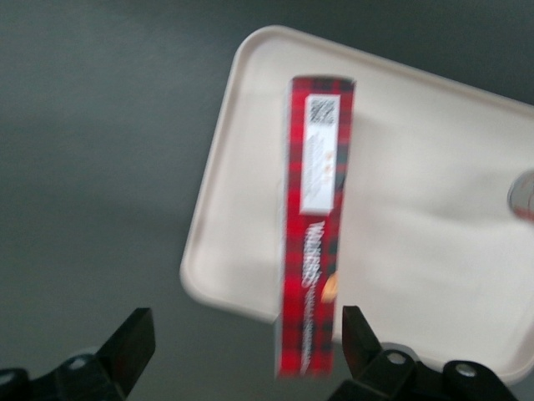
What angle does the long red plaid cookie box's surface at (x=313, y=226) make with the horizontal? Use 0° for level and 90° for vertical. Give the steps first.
Normal (right, down, forward): (-0.02, 0.18, -0.98)
Up: (-0.03, 0.20, -0.98)
Result: 2 deg
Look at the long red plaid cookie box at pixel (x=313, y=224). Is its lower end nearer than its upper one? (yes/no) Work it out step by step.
Ends: lower (x=302, y=378); upper (x=323, y=76)
Axis, upper to lower (right, down, forward): (-0.04, 0.98, 0.18)
Result: no
